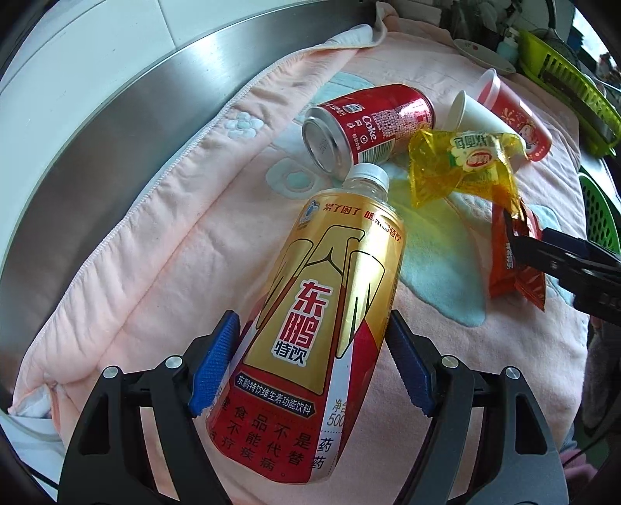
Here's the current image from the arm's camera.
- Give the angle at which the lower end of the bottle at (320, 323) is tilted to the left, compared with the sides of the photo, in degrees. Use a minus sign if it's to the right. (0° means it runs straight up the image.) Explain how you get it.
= Ends: lower (256, 474); upper (374, 164)
Result: 21
